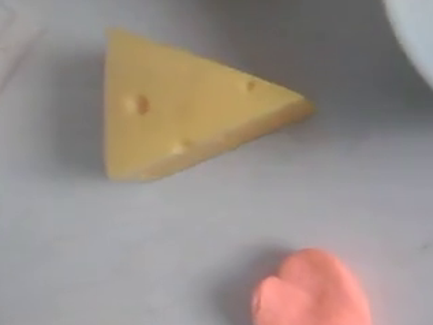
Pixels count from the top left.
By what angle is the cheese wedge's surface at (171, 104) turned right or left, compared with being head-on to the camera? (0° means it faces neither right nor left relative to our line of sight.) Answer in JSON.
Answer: {"direction": "left", "degrees": 18}
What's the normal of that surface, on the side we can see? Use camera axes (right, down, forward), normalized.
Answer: x=-0.25, y=-0.05, z=-0.97
